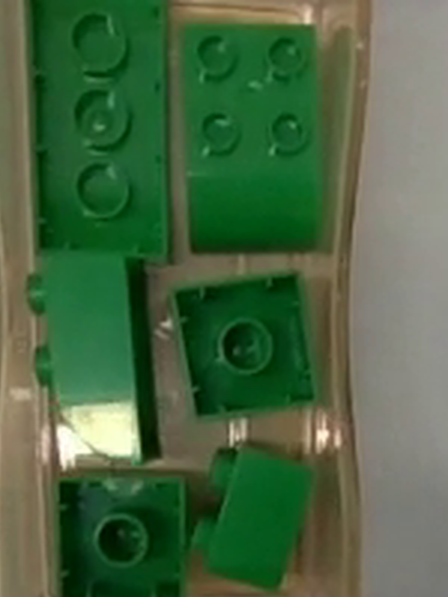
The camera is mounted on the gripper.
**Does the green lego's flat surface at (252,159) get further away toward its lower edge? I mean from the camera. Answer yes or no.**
No.

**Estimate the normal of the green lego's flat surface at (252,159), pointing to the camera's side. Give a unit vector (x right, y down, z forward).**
[-0.02, -0.12, -0.99]

